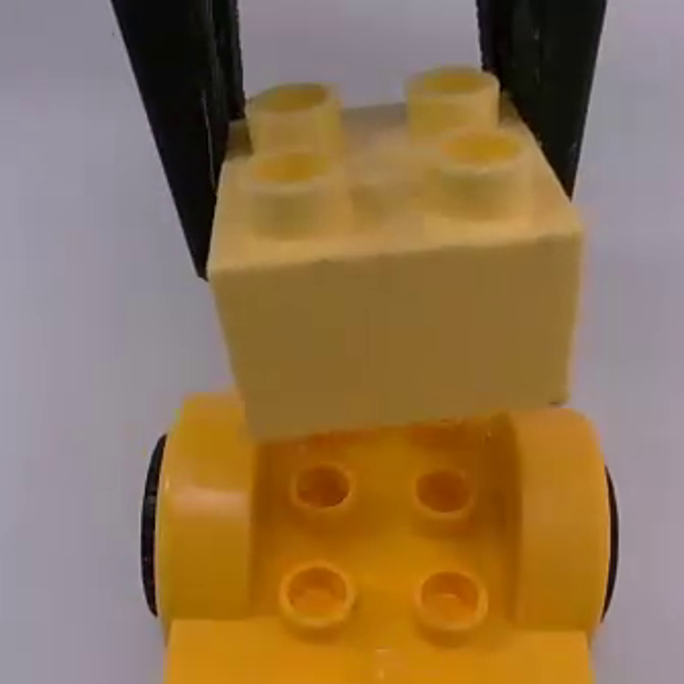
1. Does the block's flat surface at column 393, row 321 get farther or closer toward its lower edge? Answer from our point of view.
Farther
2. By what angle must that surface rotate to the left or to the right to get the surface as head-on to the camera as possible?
Turn it to the left by 6 degrees
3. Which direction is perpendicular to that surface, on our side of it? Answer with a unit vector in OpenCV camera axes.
x=0.04, y=0.53, z=-0.85
